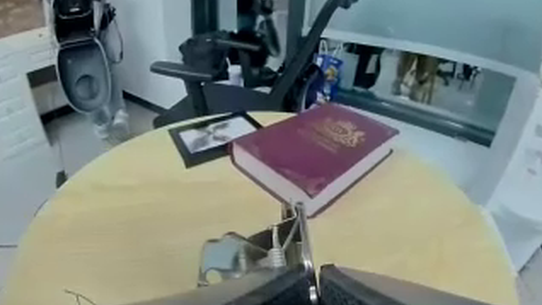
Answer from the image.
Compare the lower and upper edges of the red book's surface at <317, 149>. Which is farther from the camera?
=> Upper.
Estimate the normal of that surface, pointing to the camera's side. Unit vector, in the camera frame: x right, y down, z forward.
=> x=-0.03, y=-0.83, z=-0.56
